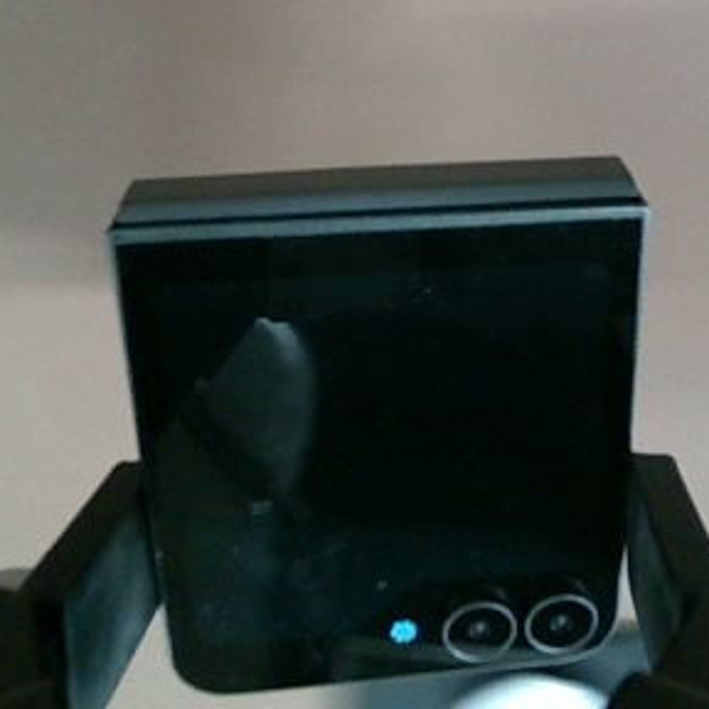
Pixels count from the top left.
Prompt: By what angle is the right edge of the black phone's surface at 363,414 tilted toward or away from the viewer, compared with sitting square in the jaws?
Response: Away from the viewer by 6°.

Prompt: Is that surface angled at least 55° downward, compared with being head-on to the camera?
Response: Nope.

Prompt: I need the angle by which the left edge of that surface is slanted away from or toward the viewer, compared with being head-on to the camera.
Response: Toward the viewer by 2°.

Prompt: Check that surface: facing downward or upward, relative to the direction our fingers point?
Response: Downward.

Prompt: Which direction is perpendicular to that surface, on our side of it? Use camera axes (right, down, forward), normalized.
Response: (0.02, 0.50, -0.87)

